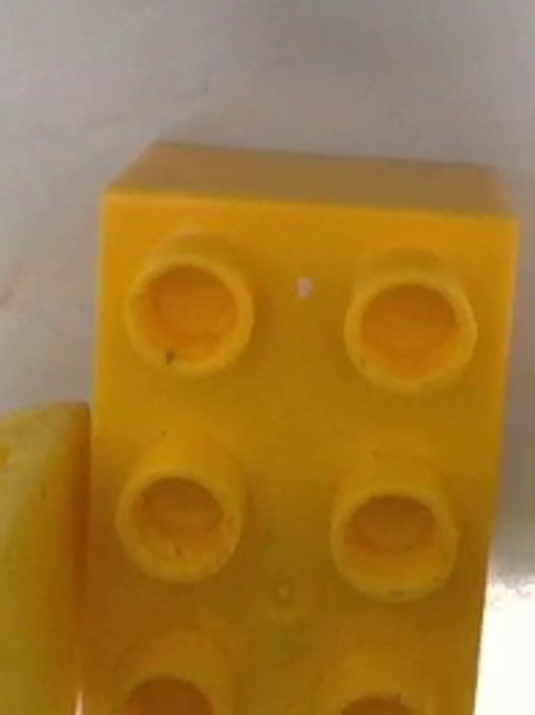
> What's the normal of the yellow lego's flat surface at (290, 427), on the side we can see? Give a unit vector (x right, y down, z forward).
(-0.06, 0.33, -0.94)
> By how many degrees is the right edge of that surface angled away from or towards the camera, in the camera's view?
Towards the camera by 2°
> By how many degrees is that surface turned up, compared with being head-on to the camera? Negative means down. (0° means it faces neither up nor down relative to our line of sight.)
-23
